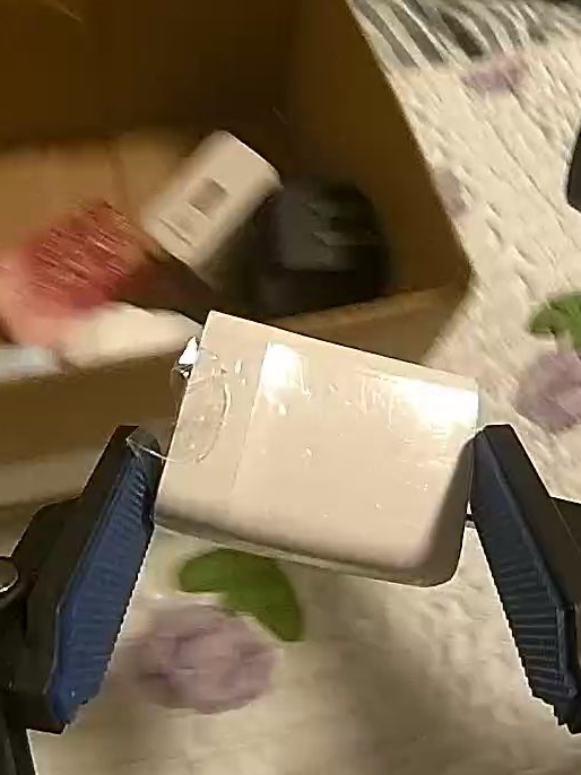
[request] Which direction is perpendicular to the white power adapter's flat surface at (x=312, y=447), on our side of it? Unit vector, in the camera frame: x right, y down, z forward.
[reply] [0.14, -0.34, -0.93]
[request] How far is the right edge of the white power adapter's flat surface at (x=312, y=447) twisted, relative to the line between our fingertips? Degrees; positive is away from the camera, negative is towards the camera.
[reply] 9
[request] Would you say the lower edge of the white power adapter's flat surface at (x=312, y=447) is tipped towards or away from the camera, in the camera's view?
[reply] towards the camera
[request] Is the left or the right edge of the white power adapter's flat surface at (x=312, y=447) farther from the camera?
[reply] the right edge
